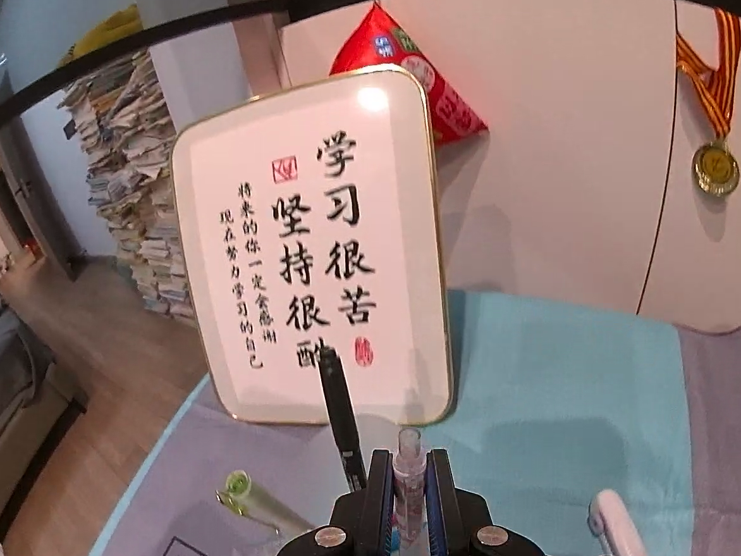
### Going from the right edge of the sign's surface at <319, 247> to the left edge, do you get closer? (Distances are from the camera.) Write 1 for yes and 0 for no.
0

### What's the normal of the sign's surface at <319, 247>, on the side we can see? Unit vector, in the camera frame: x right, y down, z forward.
(-0.24, 0.19, -0.95)

